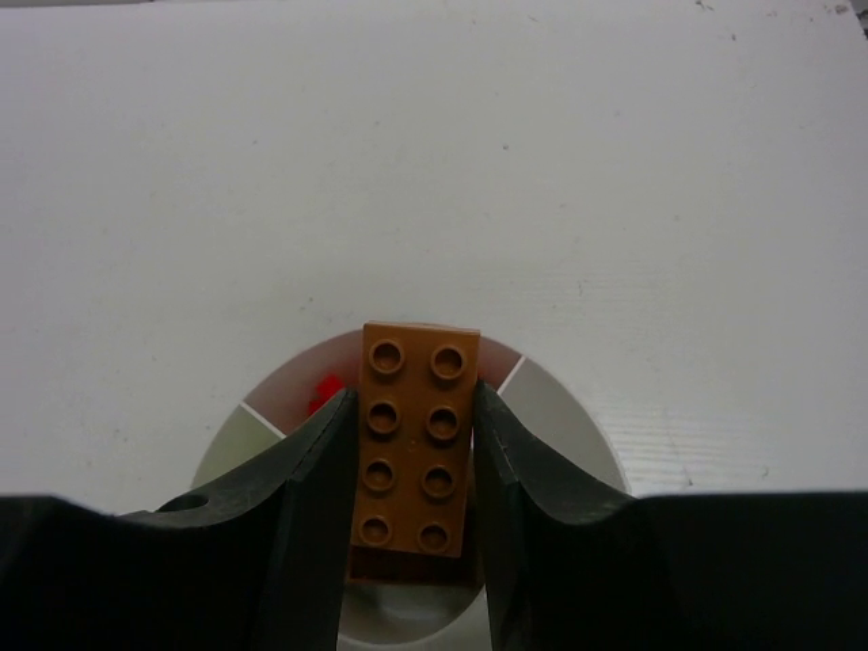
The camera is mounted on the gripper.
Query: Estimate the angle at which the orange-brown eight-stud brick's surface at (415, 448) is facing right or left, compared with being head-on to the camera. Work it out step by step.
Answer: Normal (right, down, forward): (-0.03, 0.04, -1.00)
Result: Left by 4 deg.
